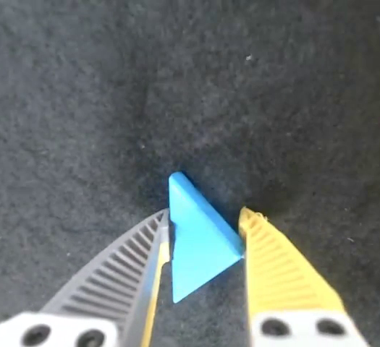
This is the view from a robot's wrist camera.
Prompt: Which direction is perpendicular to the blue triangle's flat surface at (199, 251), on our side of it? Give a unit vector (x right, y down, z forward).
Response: (-0.26, 0.39, -0.88)

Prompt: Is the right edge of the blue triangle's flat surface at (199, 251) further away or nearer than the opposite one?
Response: nearer

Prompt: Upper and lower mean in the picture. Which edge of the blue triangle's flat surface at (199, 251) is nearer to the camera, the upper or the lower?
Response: upper

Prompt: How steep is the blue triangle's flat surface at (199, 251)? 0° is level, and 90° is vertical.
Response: 13 deg

